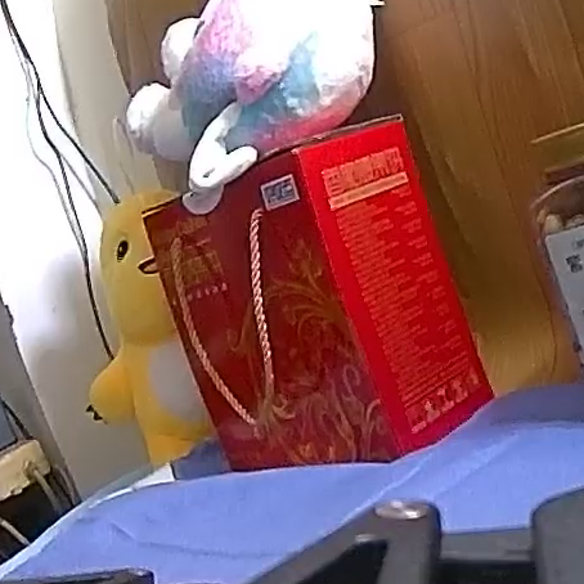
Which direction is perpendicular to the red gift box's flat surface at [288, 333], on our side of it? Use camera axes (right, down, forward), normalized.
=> (-0.72, 0.31, -0.62)
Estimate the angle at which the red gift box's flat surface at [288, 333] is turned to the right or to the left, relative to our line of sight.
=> 50° left
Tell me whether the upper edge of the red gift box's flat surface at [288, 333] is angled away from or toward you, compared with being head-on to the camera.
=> Toward
